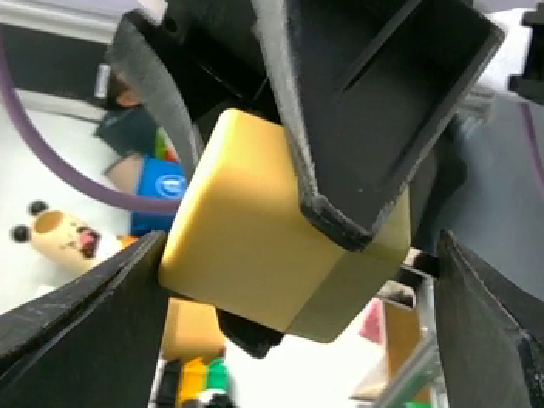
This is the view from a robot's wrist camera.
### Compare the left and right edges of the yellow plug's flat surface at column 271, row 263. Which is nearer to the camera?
the right edge

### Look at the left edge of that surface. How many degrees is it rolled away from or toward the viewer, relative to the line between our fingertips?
3° away from the viewer

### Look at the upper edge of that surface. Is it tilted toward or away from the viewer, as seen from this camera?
toward the viewer

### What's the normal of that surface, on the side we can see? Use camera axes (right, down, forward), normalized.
x=-0.13, y=0.59, z=-0.80

